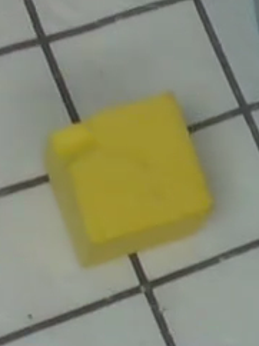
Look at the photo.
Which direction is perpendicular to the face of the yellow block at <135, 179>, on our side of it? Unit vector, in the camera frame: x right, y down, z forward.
x=0.11, y=-0.29, z=-0.95
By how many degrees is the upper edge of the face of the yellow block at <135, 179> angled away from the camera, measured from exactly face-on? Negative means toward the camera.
17
